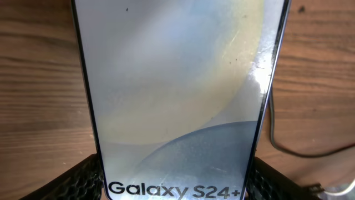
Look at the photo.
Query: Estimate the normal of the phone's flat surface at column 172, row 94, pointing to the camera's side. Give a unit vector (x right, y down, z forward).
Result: [-0.03, 0.37, -0.93]
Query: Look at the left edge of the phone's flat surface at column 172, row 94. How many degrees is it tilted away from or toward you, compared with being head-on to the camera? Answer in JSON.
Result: {"direction": "away", "degrees": 3}
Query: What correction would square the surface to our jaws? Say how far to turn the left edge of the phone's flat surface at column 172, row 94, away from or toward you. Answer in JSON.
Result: {"turn": "toward", "degrees": 1}
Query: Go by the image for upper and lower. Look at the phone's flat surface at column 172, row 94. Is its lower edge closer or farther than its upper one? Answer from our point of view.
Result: farther
